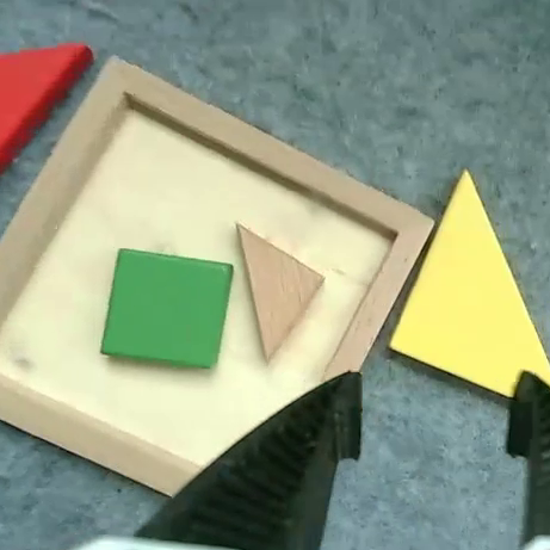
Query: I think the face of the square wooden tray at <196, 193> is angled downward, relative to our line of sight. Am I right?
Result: no
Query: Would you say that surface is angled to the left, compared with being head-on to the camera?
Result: yes
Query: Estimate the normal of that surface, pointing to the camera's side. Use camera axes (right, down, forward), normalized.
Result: (-0.12, -0.07, -0.99)
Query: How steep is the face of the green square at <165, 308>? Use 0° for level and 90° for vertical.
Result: 2 degrees
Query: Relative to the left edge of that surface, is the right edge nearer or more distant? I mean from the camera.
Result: nearer
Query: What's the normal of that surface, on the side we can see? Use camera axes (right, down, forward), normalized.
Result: (-0.09, -0.05, -0.99)
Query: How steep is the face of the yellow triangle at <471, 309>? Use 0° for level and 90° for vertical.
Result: 1 degree
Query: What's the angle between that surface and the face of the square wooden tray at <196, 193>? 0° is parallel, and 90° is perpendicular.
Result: 0 degrees
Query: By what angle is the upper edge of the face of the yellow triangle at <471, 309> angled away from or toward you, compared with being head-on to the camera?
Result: away from me by 1 degree
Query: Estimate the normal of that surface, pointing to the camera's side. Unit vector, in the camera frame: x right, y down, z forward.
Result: (-0.12, -0.07, -0.99)
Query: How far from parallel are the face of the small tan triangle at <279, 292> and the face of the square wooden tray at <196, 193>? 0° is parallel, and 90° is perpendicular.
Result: 2 degrees
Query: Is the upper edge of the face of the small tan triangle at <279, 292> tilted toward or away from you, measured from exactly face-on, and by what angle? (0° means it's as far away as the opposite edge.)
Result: away from me by 1 degree
